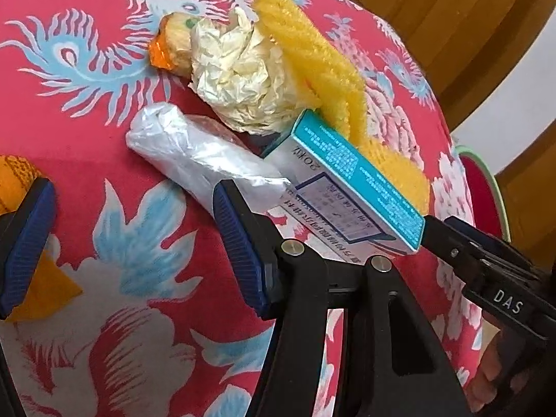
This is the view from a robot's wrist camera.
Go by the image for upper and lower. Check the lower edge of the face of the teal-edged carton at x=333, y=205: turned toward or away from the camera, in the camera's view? Away
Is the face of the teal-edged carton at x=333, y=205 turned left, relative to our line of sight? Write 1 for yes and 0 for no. 1
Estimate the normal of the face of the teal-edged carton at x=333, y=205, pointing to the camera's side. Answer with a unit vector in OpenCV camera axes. x=-0.48, y=0.76, z=-0.44
